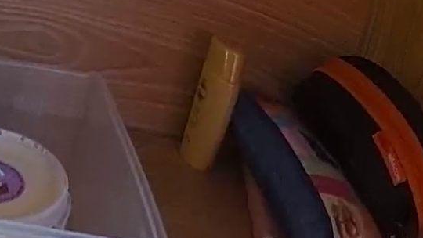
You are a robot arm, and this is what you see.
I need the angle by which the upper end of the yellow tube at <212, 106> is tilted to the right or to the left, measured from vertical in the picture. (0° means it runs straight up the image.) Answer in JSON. {"direction": "right", "degrees": 18}
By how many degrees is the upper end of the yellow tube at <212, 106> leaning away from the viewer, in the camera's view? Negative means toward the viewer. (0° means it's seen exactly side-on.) -19
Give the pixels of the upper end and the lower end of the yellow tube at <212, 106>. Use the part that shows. <231, 42> and <191, 168>
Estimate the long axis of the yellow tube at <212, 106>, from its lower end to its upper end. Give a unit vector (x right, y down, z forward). (0.35, -0.87, -0.35)
